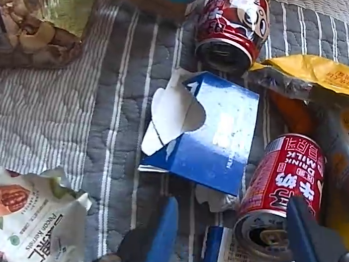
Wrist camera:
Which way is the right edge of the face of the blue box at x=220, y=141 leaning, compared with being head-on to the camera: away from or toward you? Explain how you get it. Normal (right, down, forward): (0.09, -0.48, -0.87)
Result: Away from me
